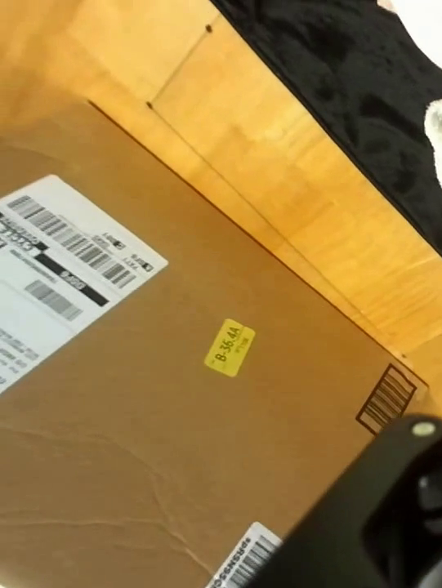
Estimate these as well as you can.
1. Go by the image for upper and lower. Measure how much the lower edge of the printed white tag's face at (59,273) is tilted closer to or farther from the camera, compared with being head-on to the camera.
33 degrees closer
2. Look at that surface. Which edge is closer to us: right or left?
left
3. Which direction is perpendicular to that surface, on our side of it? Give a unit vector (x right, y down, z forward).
[0.36, -0.50, -0.78]
